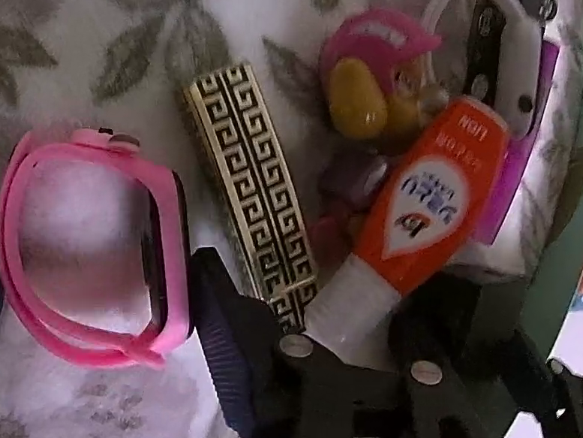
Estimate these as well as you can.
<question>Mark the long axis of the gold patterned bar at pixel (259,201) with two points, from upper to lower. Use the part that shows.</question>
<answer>(213,72) and (297,331)</answer>
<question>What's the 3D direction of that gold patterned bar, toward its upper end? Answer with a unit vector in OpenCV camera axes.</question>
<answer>x=-0.30, y=-0.92, z=-0.24</answer>
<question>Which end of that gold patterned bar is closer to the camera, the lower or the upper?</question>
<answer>upper</answer>
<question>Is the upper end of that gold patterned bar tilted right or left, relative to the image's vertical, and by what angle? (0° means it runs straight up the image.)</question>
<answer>18° left</answer>
